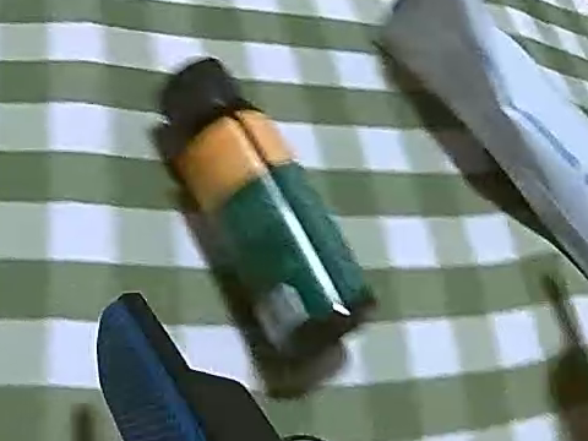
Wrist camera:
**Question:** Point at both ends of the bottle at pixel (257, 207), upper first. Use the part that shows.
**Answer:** (172, 75) and (335, 342)

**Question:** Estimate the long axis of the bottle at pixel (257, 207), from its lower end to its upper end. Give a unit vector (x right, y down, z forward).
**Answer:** x=-0.52, y=-0.78, z=0.36

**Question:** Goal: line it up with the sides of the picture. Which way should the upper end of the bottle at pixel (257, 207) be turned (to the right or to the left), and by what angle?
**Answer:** Turn it to the right by 31 degrees

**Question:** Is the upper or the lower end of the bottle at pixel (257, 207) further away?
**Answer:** The upper end

